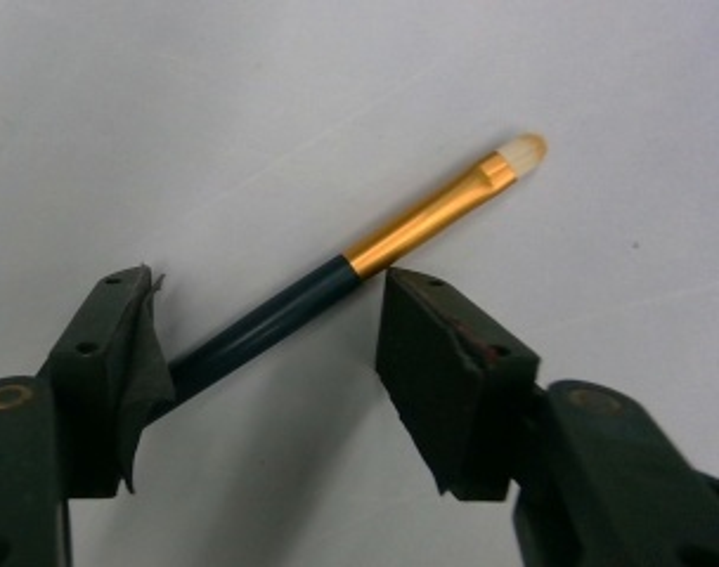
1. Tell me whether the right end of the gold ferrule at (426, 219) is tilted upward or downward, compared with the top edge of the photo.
upward
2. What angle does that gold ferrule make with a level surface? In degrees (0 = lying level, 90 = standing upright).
5 degrees
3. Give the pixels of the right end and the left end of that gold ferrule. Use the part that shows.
(508, 163) and (354, 268)
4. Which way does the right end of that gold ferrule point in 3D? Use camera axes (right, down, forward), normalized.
x=0.82, y=-0.57, z=0.03
